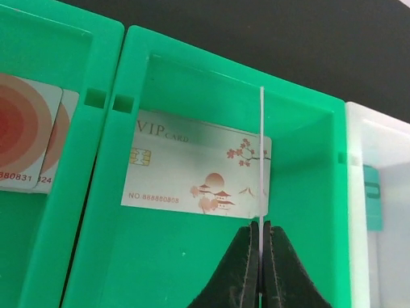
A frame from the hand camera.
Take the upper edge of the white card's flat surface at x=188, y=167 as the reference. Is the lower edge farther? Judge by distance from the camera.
No
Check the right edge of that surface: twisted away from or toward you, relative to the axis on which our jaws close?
Away from me
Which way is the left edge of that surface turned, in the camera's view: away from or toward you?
Toward me
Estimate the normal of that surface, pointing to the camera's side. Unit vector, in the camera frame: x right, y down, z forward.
x=0.35, y=-0.17, z=-0.92
